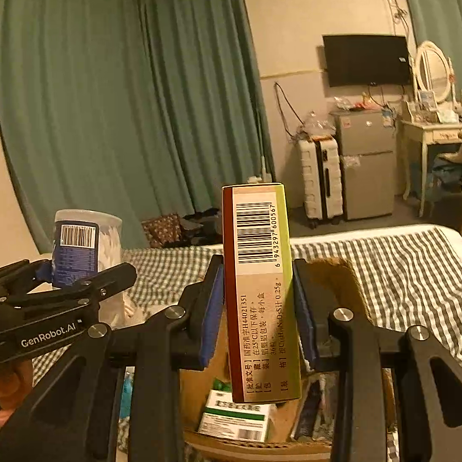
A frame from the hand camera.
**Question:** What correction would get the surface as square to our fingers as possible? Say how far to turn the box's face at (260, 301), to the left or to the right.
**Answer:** Turn it 1° to the right

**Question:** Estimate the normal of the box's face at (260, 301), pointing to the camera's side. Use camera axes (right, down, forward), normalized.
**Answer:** (-0.11, -0.29, -0.95)

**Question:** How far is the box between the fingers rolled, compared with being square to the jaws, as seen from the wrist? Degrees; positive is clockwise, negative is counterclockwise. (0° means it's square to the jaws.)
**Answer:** -4

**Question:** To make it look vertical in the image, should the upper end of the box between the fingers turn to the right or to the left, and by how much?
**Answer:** Turn it 3° to the right

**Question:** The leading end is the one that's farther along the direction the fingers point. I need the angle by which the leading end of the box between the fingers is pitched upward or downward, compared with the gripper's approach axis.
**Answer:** 51° upward

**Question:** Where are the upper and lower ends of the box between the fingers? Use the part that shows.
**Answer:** (254, 184) and (267, 402)

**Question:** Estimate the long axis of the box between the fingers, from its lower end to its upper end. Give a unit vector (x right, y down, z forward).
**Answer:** (-0.02, -0.96, 0.29)

